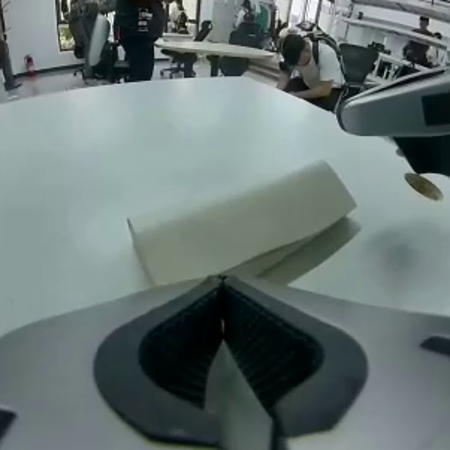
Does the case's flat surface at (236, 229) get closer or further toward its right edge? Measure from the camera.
further
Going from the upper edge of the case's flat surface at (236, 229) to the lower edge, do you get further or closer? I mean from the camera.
closer
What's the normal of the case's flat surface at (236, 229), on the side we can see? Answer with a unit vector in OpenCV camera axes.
x=0.18, y=-0.29, z=-0.94
